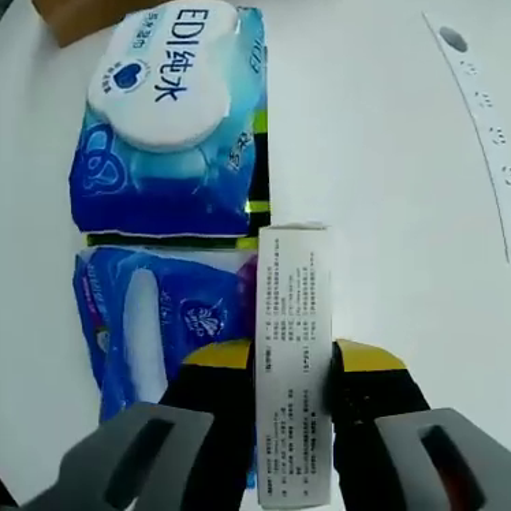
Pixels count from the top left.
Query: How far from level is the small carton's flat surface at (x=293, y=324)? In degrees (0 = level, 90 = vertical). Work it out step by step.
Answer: Normal (right, down, forward): [-0.10, -0.15, -0.98]
Up: [0.05, -0.06, -1.00]
Result: 10°
